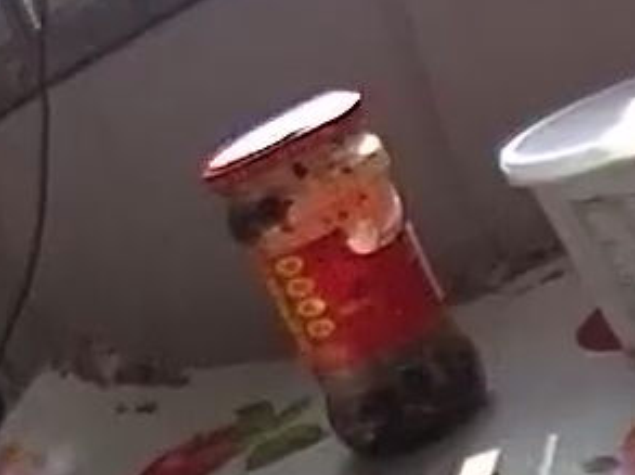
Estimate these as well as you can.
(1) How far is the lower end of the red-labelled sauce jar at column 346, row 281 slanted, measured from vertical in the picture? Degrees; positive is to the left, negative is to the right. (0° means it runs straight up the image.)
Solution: -25
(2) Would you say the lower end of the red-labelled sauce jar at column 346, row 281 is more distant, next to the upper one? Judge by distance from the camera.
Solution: Yes.
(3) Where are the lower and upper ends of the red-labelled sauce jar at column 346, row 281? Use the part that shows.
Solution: column 425, row 444 and column 271, row 117
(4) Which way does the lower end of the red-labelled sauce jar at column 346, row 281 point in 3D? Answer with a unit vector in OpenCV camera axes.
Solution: (0.43, 0.88, 0.19)
